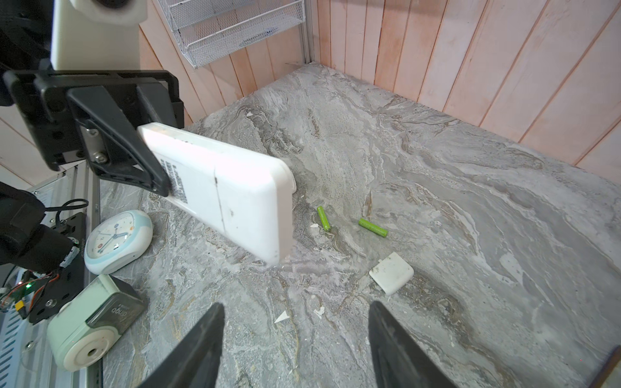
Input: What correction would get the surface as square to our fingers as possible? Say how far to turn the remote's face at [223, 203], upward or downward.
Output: Turn it up by 3°
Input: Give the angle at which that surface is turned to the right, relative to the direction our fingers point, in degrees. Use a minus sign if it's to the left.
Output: -35
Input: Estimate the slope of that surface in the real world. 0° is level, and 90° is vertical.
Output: 68°
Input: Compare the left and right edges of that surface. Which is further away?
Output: Left
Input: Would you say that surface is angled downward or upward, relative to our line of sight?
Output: Down
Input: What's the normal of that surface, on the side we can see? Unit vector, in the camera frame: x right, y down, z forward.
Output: x=-0.51, y=0.42, z=-0.75
